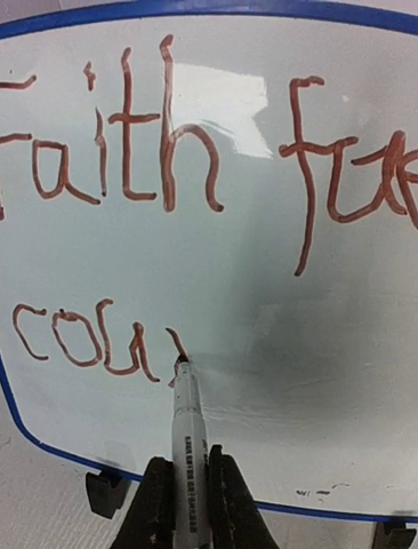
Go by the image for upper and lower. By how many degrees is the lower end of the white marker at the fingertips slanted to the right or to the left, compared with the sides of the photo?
to the right by 4 degrees

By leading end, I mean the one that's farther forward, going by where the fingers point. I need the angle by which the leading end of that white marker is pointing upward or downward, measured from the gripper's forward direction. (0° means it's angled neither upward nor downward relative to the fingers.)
downward by 4 degrees

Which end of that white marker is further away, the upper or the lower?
the upper end

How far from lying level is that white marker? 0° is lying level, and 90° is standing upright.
34 degrees

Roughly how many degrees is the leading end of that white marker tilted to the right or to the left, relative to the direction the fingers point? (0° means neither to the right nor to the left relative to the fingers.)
to the left by 2 degrees

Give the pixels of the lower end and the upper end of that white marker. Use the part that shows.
(x=195, y=548) and (x=184, y=361)

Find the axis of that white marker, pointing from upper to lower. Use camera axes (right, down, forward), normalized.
(0.09, 0.38, -0.92)

